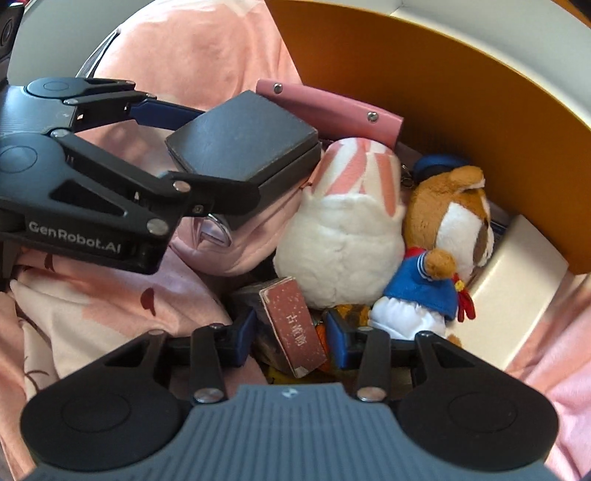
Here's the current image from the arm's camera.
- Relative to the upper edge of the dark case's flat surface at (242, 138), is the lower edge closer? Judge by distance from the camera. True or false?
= true
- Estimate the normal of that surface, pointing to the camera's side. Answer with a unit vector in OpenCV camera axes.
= [-0.02, -0.42, -0.91]
